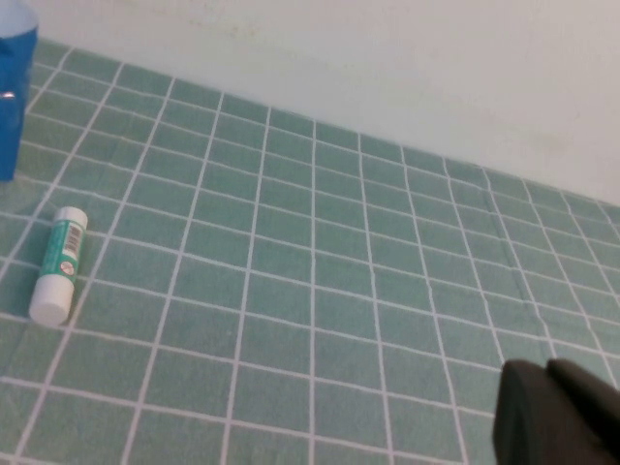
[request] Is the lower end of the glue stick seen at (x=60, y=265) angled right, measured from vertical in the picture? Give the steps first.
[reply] Ends: lower (x=45, y=325); upper (x=74, y=207)
Result: No
